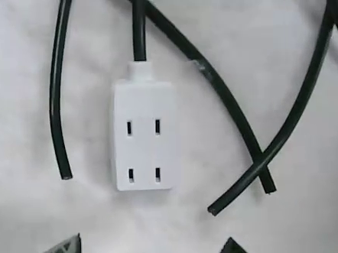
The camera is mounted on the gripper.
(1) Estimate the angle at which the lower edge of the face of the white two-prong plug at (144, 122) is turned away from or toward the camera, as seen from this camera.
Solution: 0°
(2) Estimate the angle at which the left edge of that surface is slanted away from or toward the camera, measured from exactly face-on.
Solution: 6° toward
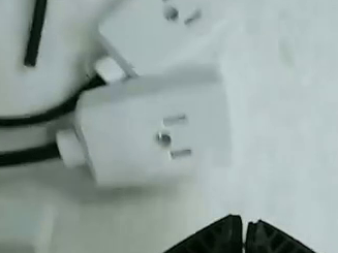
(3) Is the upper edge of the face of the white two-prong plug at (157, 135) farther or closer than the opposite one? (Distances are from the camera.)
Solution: closer
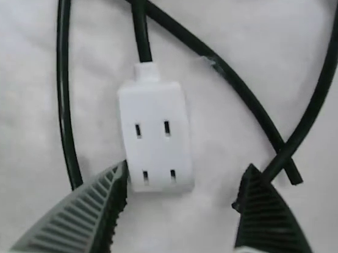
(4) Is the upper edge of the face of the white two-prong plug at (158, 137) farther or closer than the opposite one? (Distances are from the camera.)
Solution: closer
